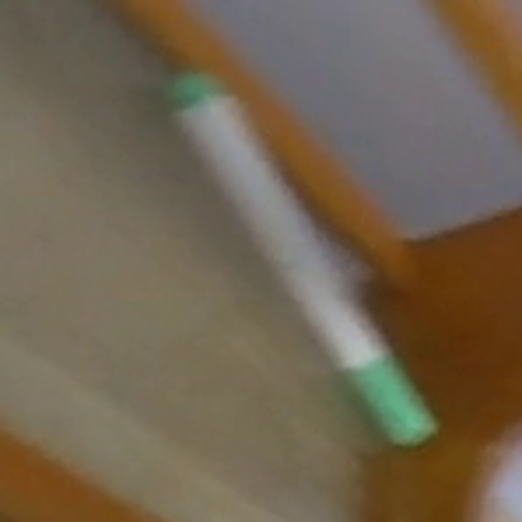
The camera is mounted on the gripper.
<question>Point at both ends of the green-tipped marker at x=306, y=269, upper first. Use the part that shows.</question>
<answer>x=181, y=74 and x=418, y=445</answer>
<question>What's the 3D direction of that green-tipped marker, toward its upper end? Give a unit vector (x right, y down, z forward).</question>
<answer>x=-0.51, y=-0.80, z=-0.31</answer>
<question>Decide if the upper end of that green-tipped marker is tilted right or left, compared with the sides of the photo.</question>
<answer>left</answer>
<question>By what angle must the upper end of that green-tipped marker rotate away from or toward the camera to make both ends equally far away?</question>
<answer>turn it away from the camera by 20 degrees</answer>
